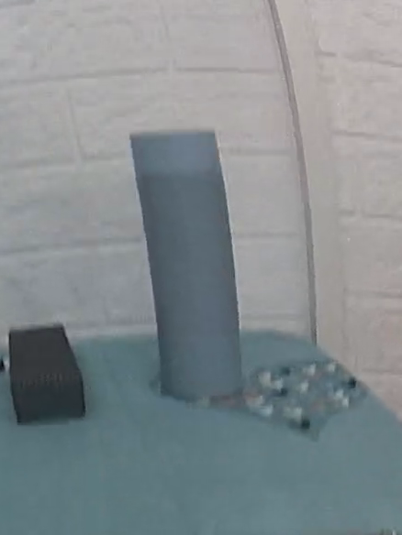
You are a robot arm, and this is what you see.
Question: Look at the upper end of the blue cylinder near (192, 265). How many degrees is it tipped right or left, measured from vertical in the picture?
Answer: 6° left

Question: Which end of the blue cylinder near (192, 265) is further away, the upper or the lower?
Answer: the lower end

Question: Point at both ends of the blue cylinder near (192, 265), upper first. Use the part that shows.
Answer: (173, 131) and (201, 401)

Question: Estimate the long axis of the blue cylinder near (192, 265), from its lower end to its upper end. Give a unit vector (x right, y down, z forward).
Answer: x=-0.04, y=-0.99, z=-0.15

